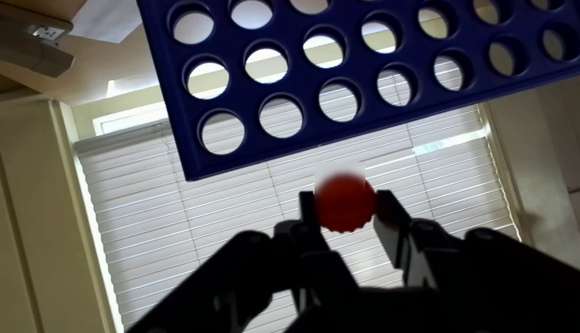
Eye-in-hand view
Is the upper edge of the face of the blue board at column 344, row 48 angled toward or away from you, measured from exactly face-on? away
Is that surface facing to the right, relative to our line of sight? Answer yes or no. yes
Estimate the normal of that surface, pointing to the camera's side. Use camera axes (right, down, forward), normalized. x=0.08, y=-0.07, z=-0.99
